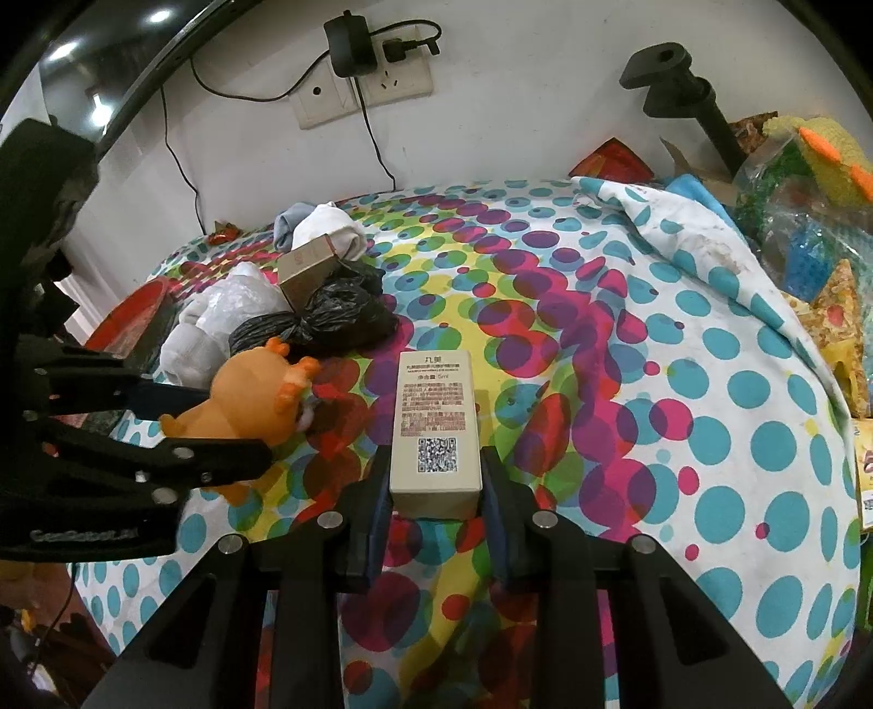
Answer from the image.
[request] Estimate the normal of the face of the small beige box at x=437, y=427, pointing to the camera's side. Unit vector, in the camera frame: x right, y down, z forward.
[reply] (-0.05, -0.66, -0.75)
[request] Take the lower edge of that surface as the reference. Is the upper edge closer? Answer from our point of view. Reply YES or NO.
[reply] NO
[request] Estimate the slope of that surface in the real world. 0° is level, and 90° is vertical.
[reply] 10 degrees.
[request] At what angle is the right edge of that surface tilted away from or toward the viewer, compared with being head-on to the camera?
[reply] Toward by 3 degrees.
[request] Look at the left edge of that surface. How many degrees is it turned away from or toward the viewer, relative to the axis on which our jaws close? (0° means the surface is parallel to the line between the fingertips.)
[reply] Away by 3 degrees.
